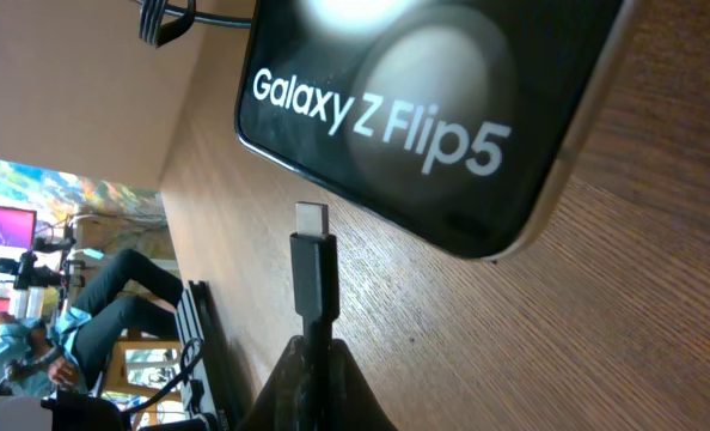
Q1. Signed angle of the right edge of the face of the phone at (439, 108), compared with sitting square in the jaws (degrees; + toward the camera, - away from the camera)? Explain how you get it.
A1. Normal (right, down, forward): (-0.62, -0.01, -0.79)
Line between the fingertips: (1.00, 0.01, 0.07)
Result: 42

